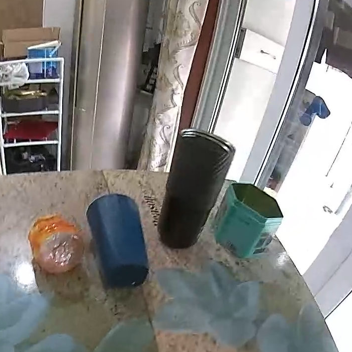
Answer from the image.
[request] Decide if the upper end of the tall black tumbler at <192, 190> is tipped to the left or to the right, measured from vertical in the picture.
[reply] right
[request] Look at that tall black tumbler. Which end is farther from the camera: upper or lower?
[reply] lower
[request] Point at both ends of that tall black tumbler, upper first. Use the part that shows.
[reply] <209, 133> and <174, 248>
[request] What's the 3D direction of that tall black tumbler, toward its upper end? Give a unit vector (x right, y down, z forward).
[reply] (0.23, -0.85, -0.47)
